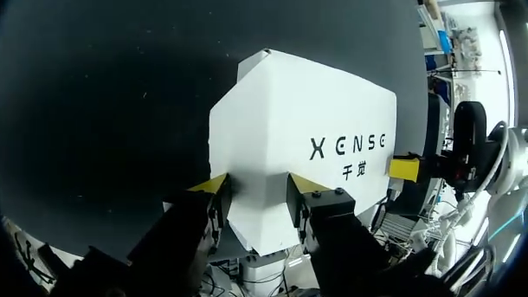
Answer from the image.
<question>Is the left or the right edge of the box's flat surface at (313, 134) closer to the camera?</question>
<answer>left</answer>
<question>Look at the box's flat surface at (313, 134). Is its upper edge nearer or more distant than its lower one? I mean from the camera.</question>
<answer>nearer</answer>
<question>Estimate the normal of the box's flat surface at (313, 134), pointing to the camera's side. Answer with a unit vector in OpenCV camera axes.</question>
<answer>x=0.46, y=0.19, z=-0.87</answer>
